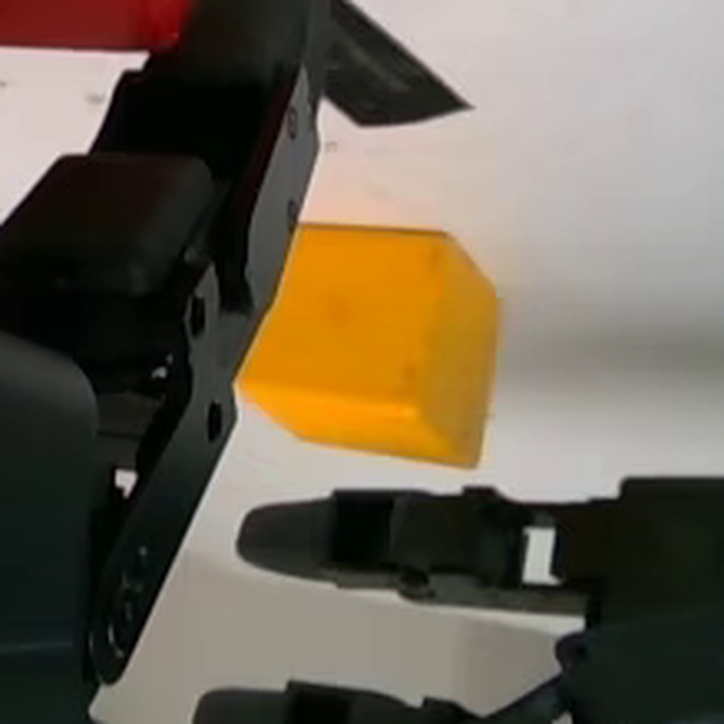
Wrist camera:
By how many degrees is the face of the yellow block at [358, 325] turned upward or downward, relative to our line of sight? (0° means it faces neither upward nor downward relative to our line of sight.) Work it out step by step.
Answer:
Normal (right, down, forward): x=-0.46, y=-0.32, z=-0.83
Result: 23 deg upward
